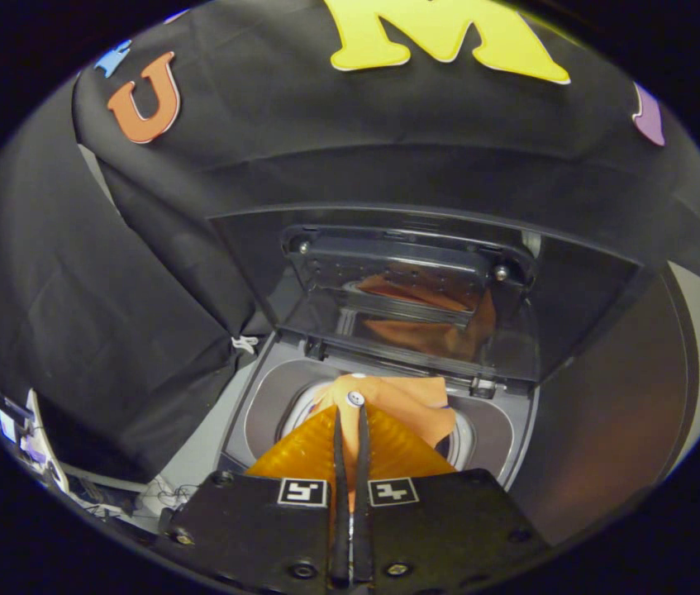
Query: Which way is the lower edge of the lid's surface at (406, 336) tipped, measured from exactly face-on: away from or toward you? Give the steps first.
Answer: Normal (right, down, forward): [-0.36, 0.71, -0.60]
Result: Away
